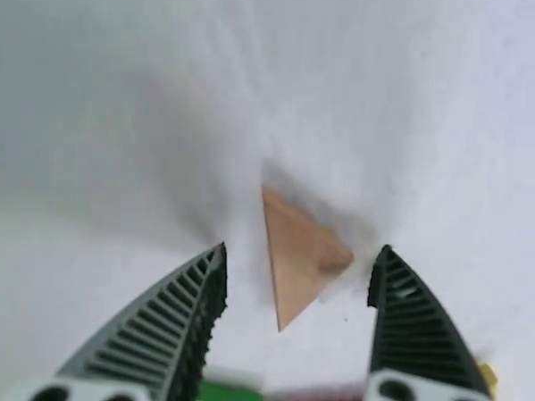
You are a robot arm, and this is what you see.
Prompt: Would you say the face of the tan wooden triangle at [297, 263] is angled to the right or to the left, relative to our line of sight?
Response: right

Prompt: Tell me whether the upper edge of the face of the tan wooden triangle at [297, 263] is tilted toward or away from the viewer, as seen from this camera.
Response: toward

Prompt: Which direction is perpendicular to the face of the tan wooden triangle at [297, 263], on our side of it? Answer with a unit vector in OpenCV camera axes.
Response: (0.09, 0.39, -0.91)

